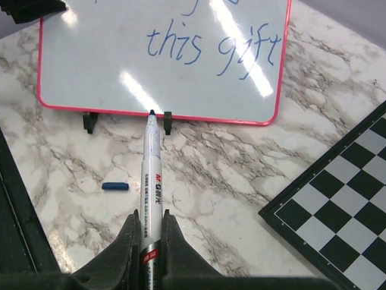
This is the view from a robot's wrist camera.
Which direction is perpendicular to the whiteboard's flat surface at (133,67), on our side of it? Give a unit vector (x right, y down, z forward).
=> x=0.02, y=0.08, z=-1.00
